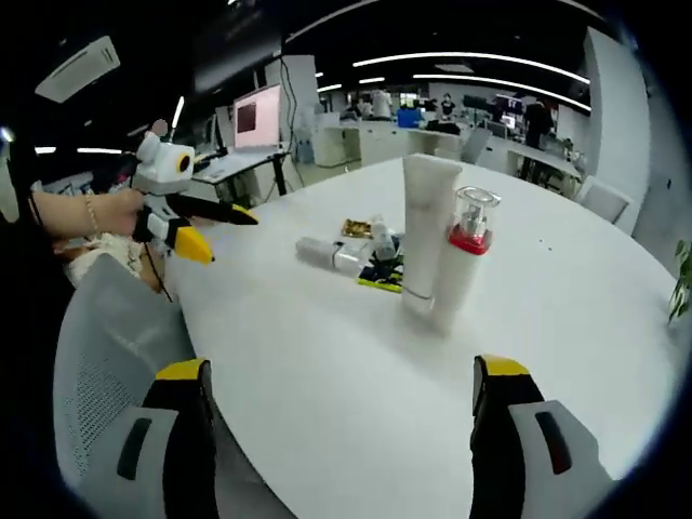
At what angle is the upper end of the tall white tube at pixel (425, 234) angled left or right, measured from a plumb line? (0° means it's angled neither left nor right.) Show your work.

Ends: upper (428, 155); lower (414, 313)
Axis, lower to upper (right, down, forward): (-0.08, -0.84, -0.54)
Up: (-0.09, -0.80, -0.60)
Result: Left by 1°

